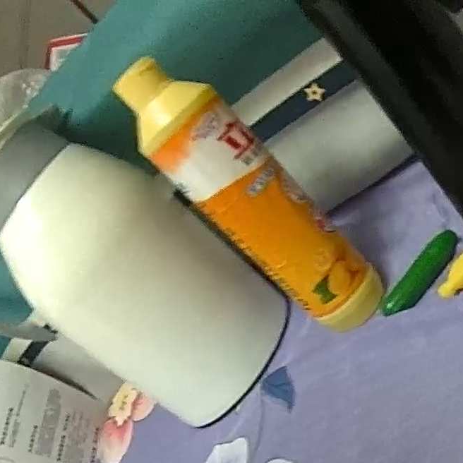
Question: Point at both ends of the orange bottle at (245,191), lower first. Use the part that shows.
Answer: (364,321) and (131,66)

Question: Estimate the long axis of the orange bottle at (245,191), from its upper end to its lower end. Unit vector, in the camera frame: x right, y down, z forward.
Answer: x=0.69, y=0.70, z=0.19

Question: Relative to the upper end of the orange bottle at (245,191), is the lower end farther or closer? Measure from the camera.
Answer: Farther.

